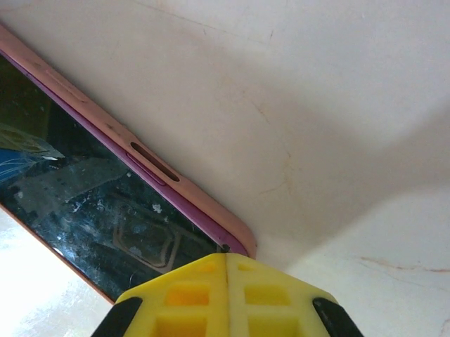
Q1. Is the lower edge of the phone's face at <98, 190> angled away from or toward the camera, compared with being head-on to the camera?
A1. Away

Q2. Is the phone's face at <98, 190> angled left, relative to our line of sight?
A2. Yes

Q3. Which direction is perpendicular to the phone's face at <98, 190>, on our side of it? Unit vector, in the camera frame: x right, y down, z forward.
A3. x=-0.26, y=0.30, z=-0.92

